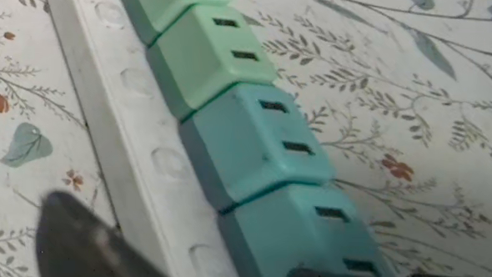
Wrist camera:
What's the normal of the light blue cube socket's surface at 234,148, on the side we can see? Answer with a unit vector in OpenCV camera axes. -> [-0.75, -0.04, -0.66]
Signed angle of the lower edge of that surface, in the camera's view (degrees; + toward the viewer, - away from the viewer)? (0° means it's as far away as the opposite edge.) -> 4
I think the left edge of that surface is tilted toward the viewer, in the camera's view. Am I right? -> no
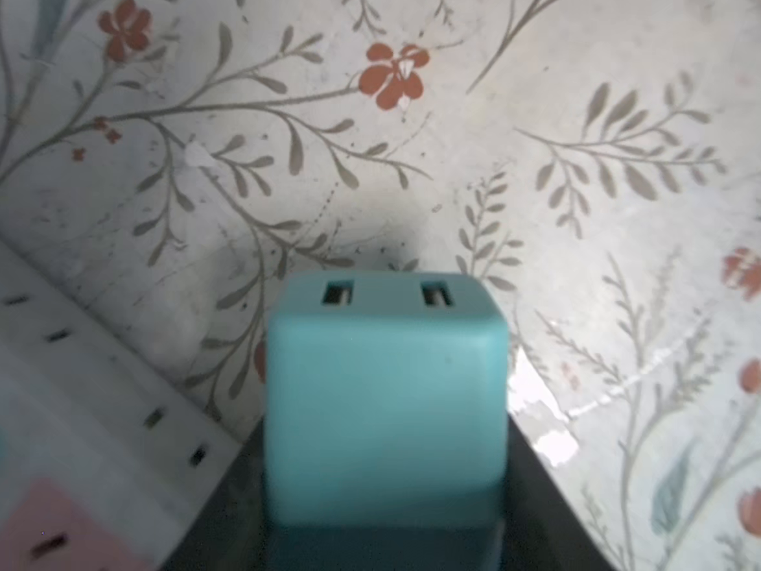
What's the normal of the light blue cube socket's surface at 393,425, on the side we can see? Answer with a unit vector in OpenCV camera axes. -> [0.01, 0.27, -0.96]
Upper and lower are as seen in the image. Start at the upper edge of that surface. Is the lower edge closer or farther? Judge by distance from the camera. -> farther
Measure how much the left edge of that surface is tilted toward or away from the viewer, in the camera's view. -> 3° toward
